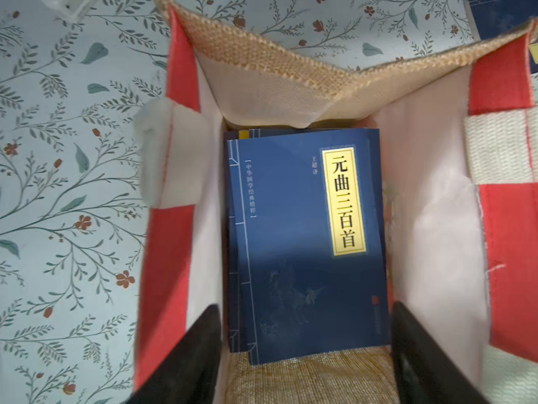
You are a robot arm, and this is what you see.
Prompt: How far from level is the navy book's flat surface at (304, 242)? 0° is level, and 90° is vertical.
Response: 3 deg

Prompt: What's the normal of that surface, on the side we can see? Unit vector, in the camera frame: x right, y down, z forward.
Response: x=0.01, y=0.04, z=-1.00

